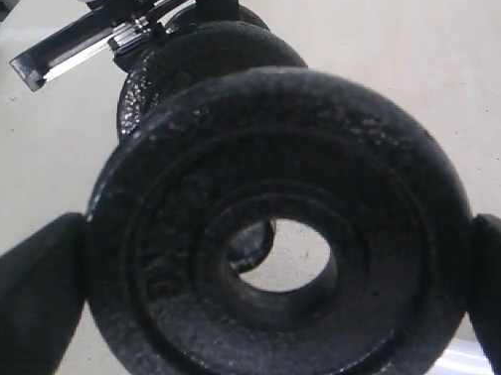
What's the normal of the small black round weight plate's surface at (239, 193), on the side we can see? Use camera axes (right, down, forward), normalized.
x=-0.07, y=0.35, z=-0.94

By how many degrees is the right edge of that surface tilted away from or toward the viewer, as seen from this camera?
5° toward

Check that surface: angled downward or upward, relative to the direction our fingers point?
up

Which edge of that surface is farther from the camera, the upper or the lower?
lower

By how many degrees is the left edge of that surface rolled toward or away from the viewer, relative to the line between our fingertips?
1° away

